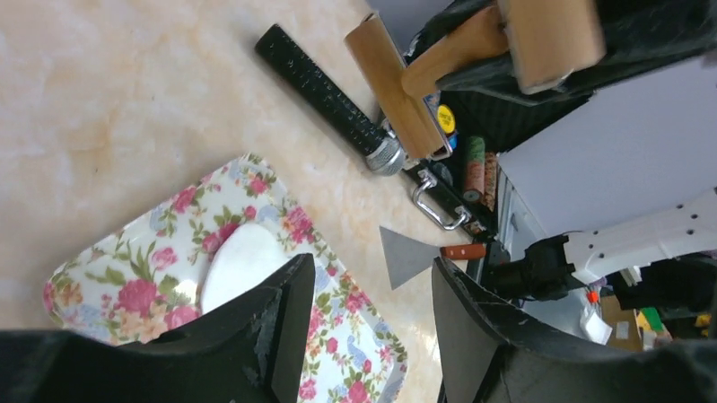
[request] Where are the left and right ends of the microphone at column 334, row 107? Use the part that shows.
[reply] column 262, row 36 and column 399, row 170
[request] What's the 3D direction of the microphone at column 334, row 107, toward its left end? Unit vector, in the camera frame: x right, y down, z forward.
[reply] [-0.70, -0.61, -0.37]
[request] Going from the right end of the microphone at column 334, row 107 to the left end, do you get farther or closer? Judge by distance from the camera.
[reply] closer
